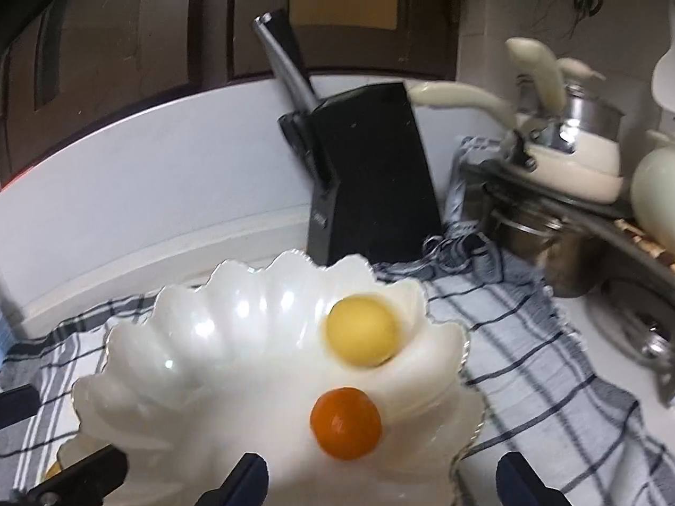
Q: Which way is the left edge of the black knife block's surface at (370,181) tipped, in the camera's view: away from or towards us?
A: Towards.
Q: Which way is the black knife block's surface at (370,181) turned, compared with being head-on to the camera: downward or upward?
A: Down.
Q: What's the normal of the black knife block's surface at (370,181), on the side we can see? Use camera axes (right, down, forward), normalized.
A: [0.31, 0.39, -0.87]
